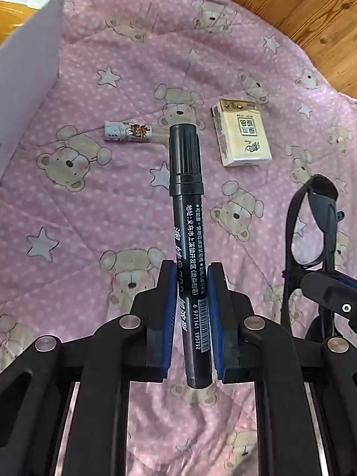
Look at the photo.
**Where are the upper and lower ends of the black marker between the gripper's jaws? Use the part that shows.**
(181, 123) and (201, 389)

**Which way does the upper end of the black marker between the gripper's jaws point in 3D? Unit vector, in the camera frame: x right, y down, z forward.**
(-0.07, -0.99, -0.09)

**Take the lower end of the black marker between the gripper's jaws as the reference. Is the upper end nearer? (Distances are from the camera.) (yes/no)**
Yes

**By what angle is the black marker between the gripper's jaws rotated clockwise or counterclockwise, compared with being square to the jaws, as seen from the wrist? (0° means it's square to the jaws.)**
Counterclockwise by 5 degrees

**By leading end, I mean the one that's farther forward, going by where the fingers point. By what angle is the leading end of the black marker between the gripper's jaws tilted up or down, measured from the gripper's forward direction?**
Up by 71 degrees

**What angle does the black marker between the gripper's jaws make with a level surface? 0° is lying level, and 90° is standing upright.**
9 degrees

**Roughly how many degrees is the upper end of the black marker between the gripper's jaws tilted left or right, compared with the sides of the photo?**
Left by 4 degrees

